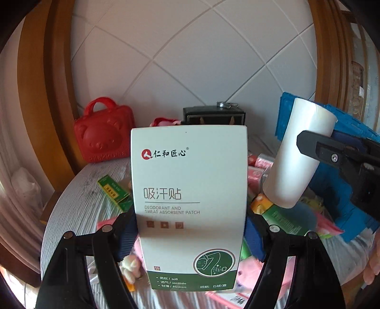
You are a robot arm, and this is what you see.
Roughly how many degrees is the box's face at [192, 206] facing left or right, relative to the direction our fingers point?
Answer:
2 degrees left
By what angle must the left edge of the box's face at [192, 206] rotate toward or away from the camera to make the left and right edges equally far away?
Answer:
Turn it 1 degree toward the camera
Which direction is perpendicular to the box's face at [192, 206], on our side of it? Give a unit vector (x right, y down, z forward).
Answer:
(-0.02, -0.06, -1.00)
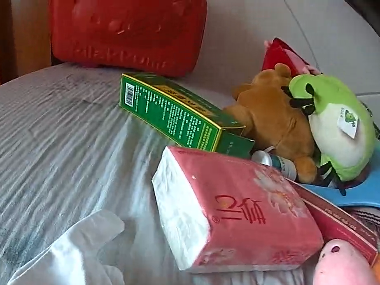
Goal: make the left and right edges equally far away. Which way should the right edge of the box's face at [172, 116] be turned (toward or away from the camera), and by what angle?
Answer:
Turn it 43 degrees away from the camera
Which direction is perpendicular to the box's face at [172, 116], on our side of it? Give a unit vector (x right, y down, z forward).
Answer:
(-0.64, 0.18, -0.74)
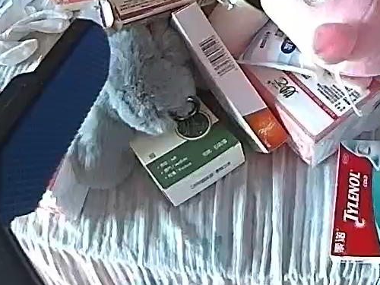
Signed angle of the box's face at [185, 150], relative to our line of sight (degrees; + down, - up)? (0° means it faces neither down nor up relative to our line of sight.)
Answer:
-25
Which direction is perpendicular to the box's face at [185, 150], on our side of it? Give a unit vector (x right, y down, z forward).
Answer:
(-0.16, -0.43, -0.89)
